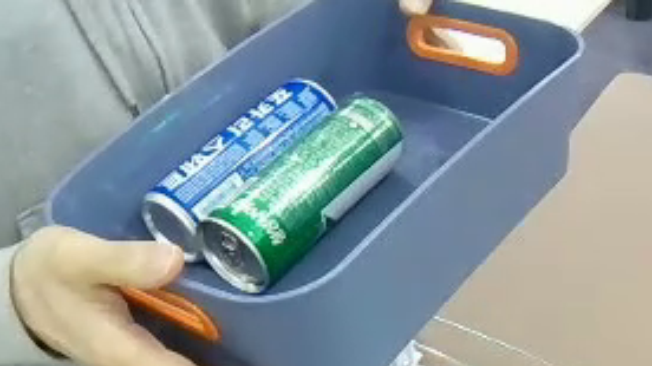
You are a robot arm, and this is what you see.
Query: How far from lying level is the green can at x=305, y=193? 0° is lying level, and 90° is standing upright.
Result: 1°
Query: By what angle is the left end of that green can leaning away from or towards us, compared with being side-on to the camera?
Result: 29° towards us
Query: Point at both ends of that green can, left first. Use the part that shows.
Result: x=219, y=273 and x=394, y=116
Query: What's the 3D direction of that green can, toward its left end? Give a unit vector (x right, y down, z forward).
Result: (-0.64, 0.59, -0.50)
